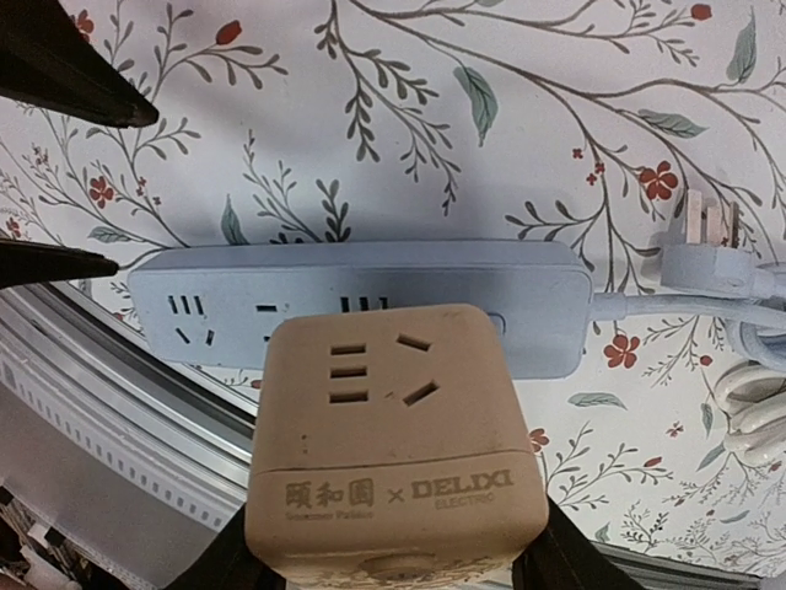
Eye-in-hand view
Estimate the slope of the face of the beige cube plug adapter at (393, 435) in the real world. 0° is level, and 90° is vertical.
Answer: 76 degrees
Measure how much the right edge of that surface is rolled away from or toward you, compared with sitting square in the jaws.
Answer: toward me by 2 degrees
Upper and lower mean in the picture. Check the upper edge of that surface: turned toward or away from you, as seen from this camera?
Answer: away from me
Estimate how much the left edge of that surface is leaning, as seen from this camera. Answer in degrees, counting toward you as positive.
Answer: -3
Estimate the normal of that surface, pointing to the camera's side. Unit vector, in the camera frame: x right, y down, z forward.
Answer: [-0.05, -0.75, -0.66]
